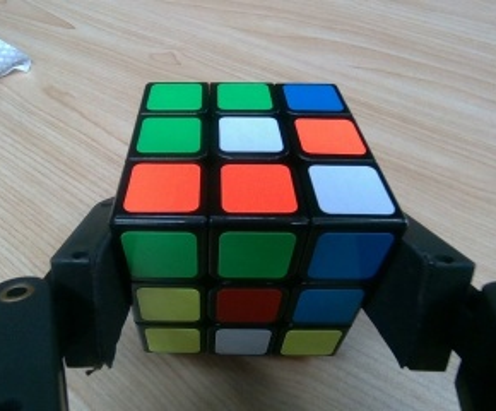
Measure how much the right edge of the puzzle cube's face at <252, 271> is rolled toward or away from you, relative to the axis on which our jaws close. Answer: 0 deg
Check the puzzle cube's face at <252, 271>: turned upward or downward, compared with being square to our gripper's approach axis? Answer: down
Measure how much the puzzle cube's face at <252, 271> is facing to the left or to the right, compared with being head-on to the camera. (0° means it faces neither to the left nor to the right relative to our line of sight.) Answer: 8 deg right
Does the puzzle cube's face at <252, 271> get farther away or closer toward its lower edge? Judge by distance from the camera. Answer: farther away
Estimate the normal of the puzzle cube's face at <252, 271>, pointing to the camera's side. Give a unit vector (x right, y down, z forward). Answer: x=0.08, y=0.66, z=-0.75
